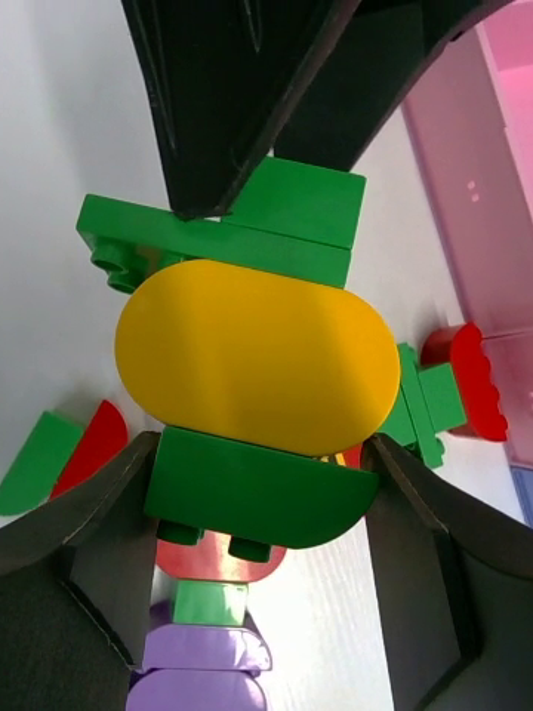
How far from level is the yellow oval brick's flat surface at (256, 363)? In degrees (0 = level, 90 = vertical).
13 degrees
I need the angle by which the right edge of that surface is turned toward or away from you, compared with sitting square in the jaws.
Away from me by 1 degree
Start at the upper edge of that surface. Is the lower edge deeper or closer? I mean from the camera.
Closer
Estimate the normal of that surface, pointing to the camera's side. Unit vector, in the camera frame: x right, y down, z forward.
(0.02, -0.19, -0.98)
